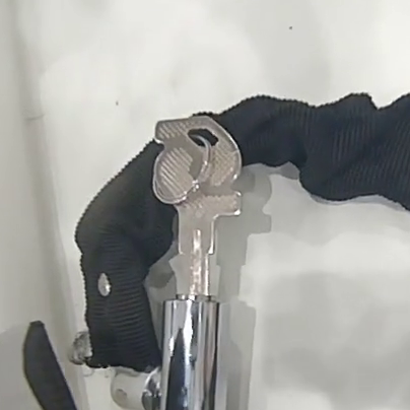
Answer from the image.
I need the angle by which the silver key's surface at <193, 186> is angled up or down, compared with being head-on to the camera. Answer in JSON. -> {"direction": "up", "degrees": 22}
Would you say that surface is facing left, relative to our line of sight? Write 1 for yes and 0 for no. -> 1
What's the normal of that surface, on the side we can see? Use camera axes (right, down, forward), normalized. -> (-0.11, -0.34, -0.93)
